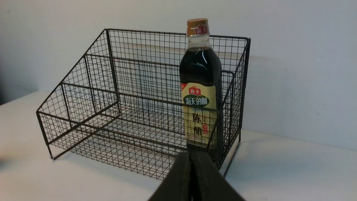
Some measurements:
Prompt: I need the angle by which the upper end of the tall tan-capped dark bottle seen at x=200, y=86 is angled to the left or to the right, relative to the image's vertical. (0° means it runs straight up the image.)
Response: 1 degree left

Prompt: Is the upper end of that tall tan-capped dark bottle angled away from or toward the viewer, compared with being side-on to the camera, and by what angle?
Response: 19 degrees toward

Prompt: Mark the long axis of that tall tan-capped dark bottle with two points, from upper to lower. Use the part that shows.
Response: x=199, y=18 and x=201, y=150

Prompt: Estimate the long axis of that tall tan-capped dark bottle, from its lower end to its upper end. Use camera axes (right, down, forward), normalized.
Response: x=-0.04, y=-0.93, z=-0.36

